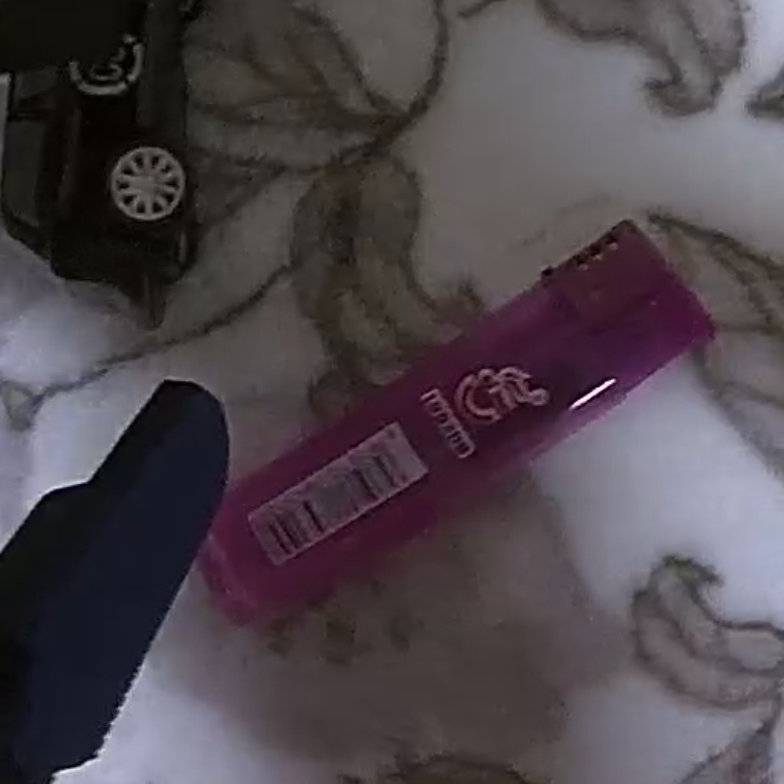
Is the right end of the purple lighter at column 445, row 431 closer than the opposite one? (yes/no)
yes
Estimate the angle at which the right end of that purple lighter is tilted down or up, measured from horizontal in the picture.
up by 34°
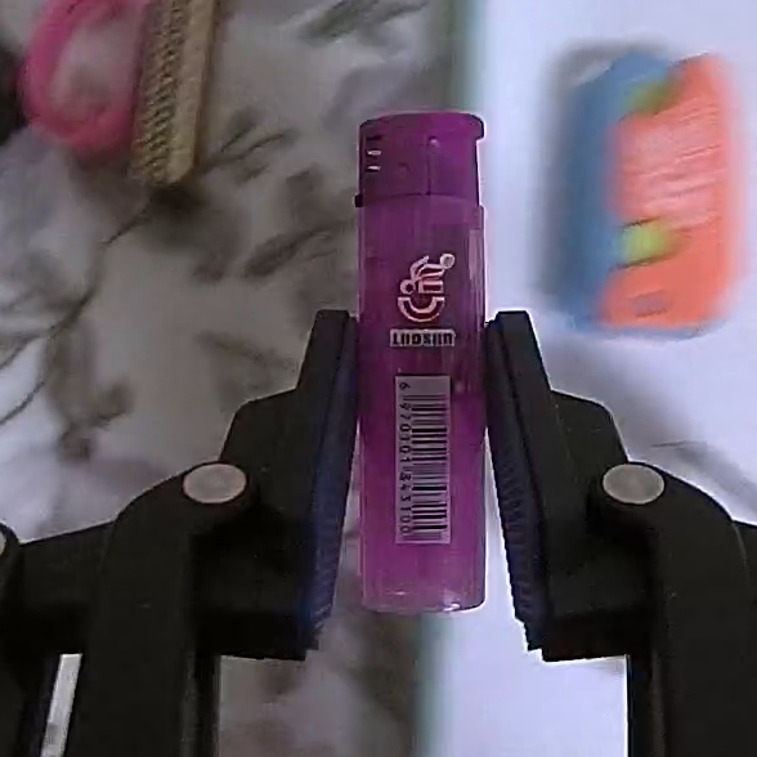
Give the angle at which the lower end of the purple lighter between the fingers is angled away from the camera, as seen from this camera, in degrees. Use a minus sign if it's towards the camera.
5
